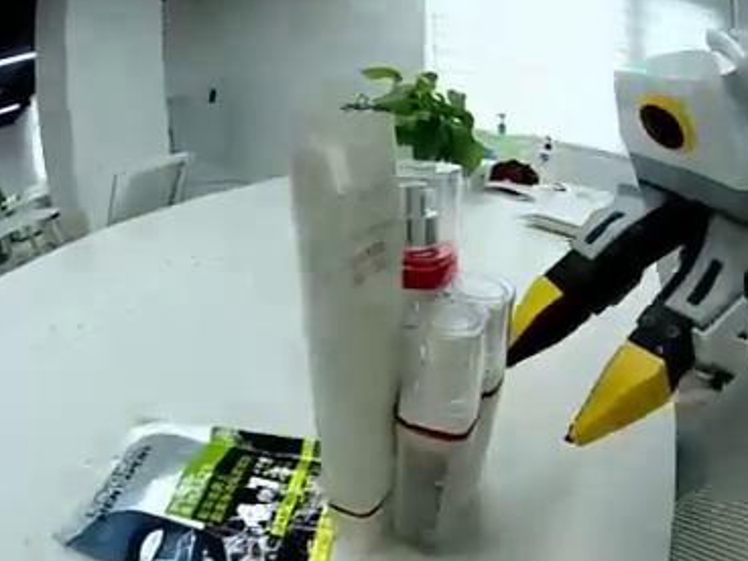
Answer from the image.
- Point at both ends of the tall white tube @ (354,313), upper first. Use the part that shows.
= (346,112) and (363,517)
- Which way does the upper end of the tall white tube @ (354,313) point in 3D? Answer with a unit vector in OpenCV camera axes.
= x=-0.02, y=-0.95, z=-0.32
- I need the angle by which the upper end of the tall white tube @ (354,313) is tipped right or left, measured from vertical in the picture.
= 2 degrees left
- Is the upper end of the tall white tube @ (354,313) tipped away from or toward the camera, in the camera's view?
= toward the camera
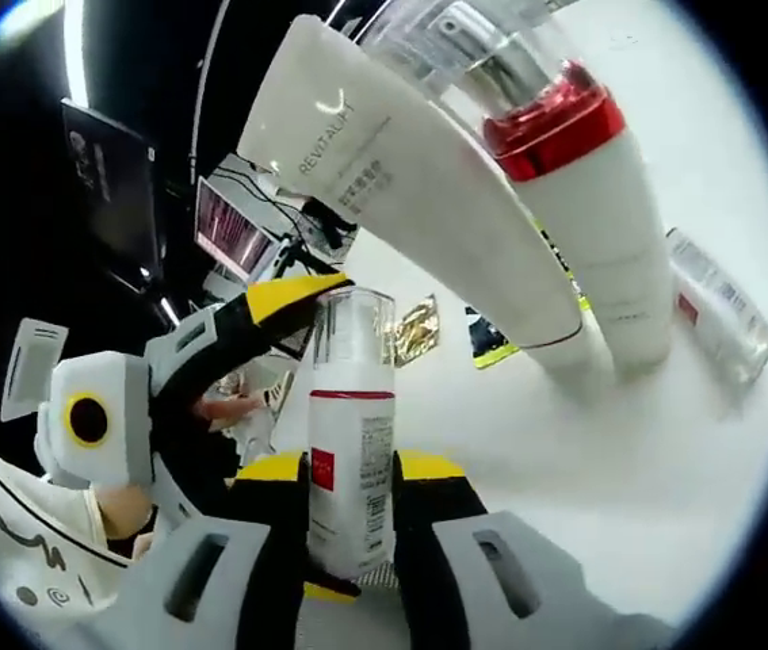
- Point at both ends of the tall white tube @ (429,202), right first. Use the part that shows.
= (575,367) and (245,82)
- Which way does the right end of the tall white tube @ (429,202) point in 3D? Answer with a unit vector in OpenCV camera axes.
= x=0.76, y=0.51, z=0.40
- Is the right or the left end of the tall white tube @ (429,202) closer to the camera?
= the left end
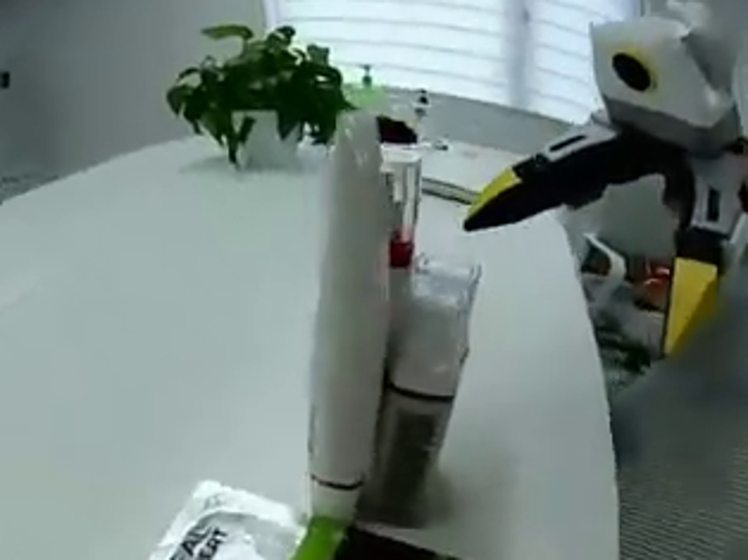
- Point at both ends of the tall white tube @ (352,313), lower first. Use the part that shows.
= (335,516) and (358,113)
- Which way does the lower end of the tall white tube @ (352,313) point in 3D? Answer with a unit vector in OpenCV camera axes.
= x=-0.08, y=0.90, z=0.43
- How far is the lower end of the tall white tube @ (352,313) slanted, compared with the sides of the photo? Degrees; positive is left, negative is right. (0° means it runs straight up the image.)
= 3
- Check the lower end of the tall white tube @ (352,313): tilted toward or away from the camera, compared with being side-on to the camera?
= away from the camera
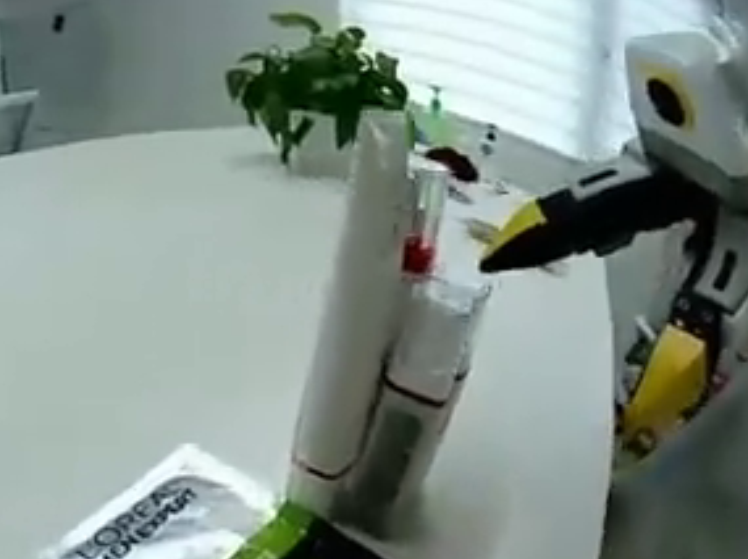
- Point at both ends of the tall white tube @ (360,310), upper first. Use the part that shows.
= (392,111) and (306,508)
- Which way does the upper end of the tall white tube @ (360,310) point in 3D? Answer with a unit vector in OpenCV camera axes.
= x=0.23, y=-0.92, z=-0.33
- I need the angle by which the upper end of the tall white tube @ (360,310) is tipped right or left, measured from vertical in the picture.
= 12 degrees right
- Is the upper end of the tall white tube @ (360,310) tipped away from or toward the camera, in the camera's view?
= toward the camera
